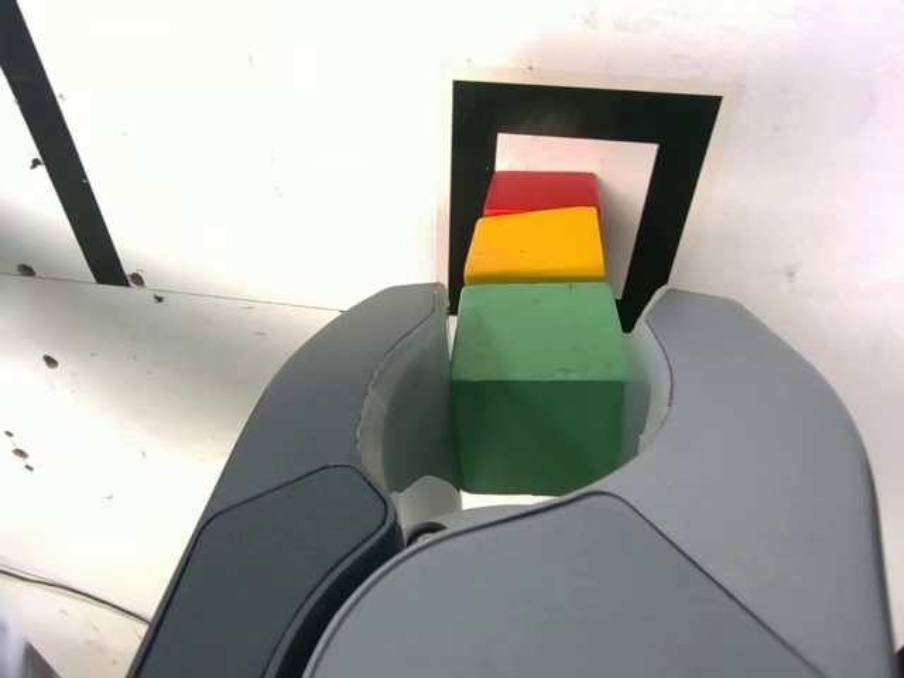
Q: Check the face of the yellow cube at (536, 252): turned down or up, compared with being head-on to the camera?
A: Up.
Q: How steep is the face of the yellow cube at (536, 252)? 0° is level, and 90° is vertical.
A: 87°.
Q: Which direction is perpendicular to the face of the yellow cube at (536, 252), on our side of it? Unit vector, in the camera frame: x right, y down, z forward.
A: [-0.12, -0.78, -0.62]
